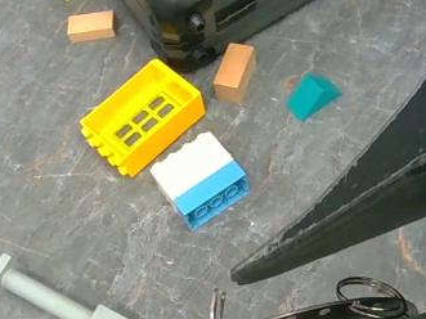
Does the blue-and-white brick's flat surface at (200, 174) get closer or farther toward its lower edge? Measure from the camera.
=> Closer
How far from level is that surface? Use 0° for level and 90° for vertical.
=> 1°
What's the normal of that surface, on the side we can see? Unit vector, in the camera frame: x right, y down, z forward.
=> x=-0.17, y=-0.52, z=-0.84
